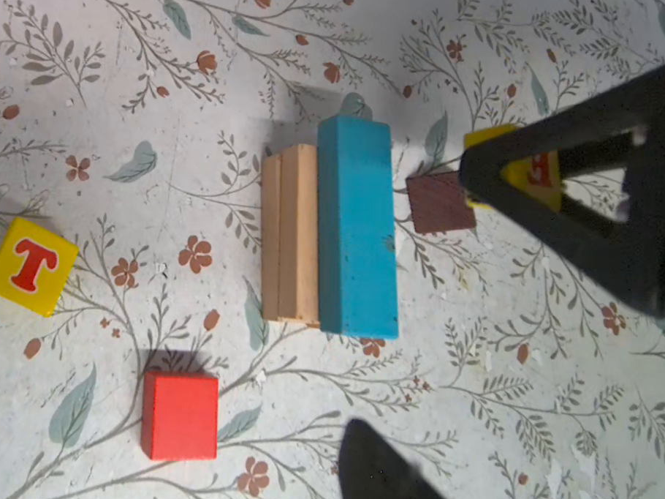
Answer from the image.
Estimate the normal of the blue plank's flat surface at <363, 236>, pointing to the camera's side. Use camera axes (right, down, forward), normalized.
[0.61, -0.08, -0.79]
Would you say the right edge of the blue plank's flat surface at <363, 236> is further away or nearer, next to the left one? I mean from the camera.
Further away
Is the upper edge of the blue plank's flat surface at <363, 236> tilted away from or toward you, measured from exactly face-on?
Away
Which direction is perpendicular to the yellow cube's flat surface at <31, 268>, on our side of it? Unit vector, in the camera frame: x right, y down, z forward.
[0.63, -0.07, -0.78]
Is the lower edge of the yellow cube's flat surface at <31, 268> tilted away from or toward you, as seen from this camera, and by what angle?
1° toward
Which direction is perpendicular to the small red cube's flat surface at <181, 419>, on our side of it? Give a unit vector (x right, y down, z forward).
[0.61, -0.08, -0.79]
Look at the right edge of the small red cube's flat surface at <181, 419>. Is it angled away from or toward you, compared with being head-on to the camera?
Away
